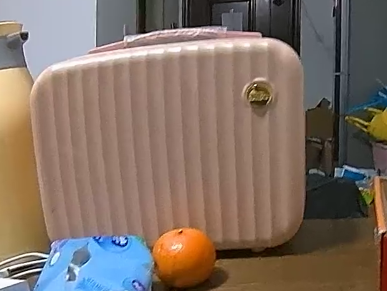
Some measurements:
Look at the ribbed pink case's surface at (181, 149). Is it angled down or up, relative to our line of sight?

down

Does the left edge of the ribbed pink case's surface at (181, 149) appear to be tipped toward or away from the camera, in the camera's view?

away from the camera

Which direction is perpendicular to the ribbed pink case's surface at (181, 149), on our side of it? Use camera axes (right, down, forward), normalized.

(-0.13, 0.14, -0.98)

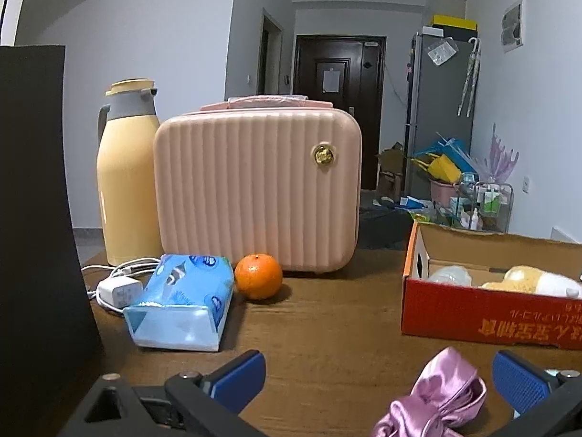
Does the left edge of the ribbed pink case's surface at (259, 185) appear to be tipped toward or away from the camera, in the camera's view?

away from the camera

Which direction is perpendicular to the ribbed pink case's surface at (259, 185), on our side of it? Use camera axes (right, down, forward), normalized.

(-0.16, 0.27, -0.95)

